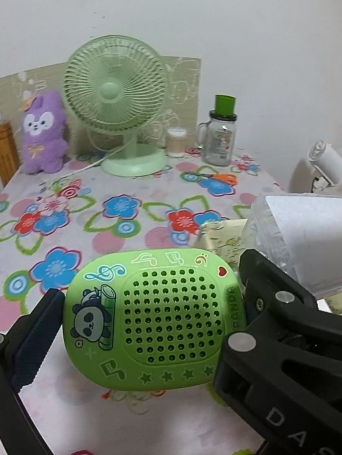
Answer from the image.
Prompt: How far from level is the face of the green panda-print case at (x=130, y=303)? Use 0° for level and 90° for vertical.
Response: 16 deg

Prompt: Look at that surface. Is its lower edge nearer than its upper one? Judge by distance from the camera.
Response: yes

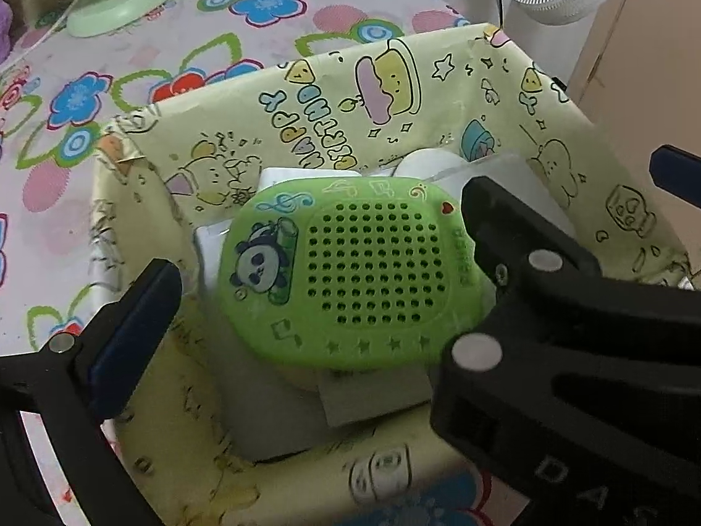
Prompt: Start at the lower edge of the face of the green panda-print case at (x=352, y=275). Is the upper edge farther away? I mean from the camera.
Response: yes

